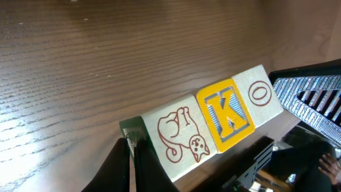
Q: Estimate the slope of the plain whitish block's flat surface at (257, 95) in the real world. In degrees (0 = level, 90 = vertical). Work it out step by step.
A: Normal (right, down, forward): [0.44, -0.14, -0.88]
Up: [0.71, 0.32, -0.63]
Result: 34 degrees
